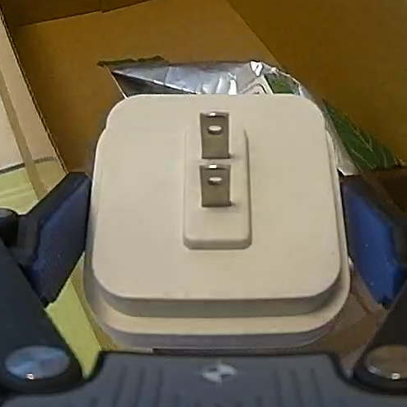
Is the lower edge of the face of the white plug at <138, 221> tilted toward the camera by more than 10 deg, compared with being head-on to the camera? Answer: Yes
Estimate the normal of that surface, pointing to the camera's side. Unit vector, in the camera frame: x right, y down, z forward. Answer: [0.00, -0.44, -0.90]
